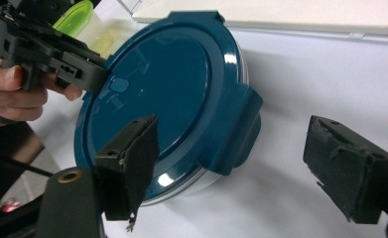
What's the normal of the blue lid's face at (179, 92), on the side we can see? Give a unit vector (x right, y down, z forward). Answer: [-0.54, -0.39, -0.75]
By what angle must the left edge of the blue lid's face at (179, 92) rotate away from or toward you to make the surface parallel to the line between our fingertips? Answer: Turn it toward me by 29 degrees
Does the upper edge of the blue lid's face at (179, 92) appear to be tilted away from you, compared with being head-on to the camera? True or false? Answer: True
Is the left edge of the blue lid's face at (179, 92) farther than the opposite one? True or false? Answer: True
